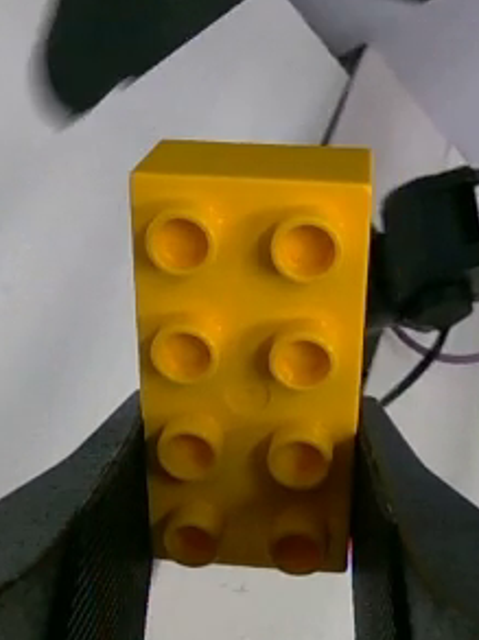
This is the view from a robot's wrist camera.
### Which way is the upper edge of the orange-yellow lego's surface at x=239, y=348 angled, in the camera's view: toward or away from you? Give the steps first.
Normal (right, down, forward): x=-0.10, y=0.42, z=-0.90
Result: Toward me

